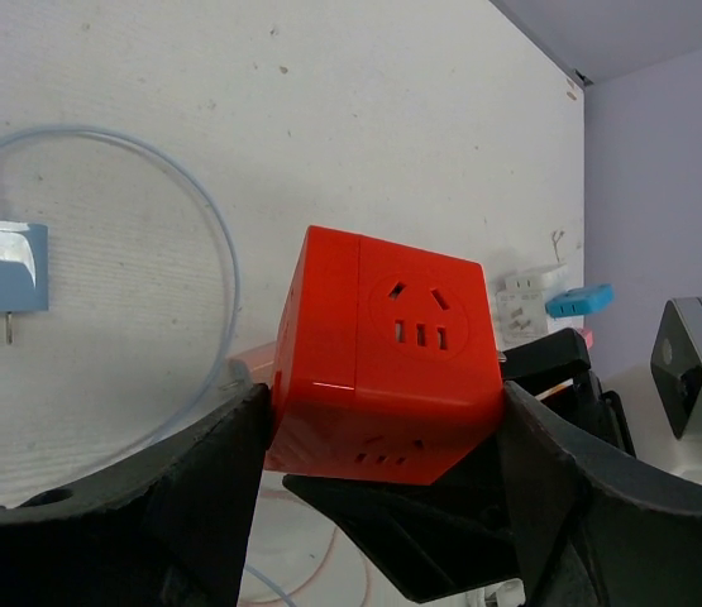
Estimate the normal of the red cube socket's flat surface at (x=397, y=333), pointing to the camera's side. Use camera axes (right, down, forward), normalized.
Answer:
[0.27, -0.57, -0.78]
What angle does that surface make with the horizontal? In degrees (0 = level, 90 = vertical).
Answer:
38 degrees
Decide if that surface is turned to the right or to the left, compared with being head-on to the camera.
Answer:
Right
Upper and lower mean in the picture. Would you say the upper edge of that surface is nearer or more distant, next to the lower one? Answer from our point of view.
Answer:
More distant
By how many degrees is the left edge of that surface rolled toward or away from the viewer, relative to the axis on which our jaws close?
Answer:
20 degrees toward
